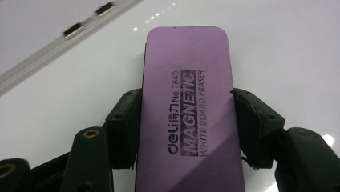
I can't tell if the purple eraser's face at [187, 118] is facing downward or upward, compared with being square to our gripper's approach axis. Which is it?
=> up
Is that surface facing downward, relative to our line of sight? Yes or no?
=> no
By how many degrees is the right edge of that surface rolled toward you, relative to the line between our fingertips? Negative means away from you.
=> 2
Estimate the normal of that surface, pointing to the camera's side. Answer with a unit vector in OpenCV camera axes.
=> (-0.03, -0.34, -0.94)
